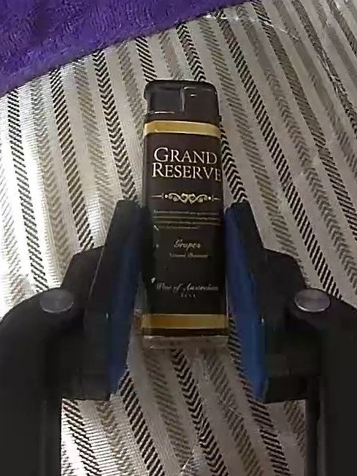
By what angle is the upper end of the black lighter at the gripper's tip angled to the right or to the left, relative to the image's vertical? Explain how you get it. Ends: upper (177, 80); lower (187, 340)
Result: To the left by 2 deg
